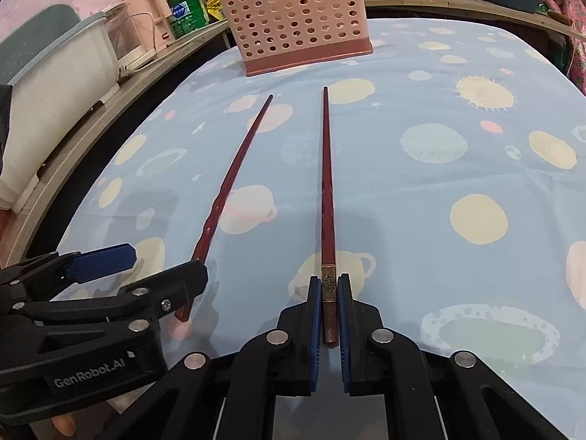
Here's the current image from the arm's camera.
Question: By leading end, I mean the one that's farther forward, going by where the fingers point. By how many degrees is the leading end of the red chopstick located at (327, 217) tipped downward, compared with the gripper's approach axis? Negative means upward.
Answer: -36

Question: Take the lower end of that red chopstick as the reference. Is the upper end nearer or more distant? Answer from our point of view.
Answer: More distant

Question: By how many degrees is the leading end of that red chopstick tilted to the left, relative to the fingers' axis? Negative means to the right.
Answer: 2

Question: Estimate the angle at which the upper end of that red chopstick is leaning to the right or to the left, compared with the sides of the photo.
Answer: 1 degree left

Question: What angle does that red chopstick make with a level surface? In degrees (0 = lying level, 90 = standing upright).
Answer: 3 degrees

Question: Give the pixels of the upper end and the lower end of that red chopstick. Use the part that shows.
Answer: (325, 87) and (330, 347)

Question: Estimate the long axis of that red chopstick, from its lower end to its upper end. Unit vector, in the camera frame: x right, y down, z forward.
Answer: [0.07, -0.78, 0.63]

